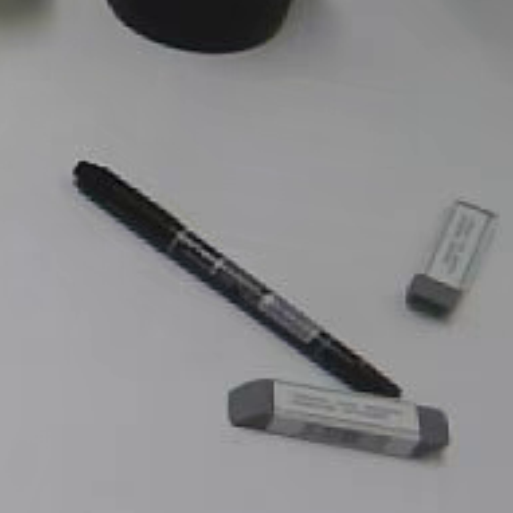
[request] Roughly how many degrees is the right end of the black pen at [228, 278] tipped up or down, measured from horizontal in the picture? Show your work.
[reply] Ends: right [395, 400]; left [75, 167]
Result: Down by 36°.
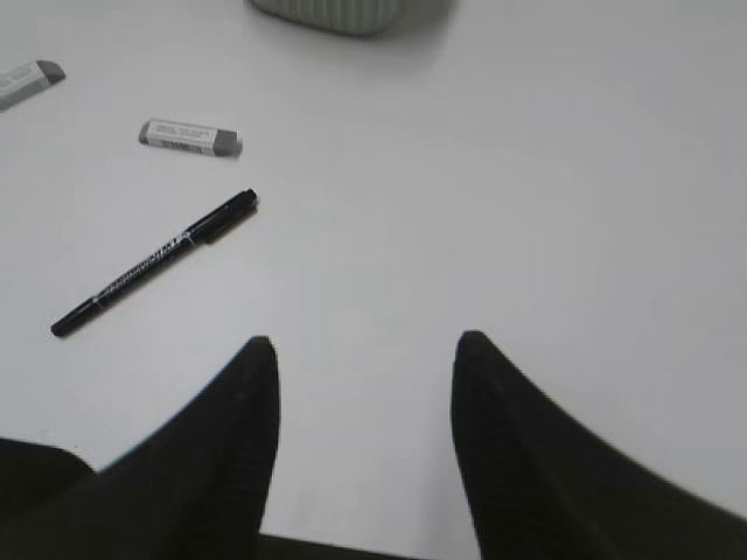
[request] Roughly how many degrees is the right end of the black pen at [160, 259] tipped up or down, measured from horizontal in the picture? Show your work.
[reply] Ends: right [256, 195]; left [52, 332]
Result: Up by 34°.
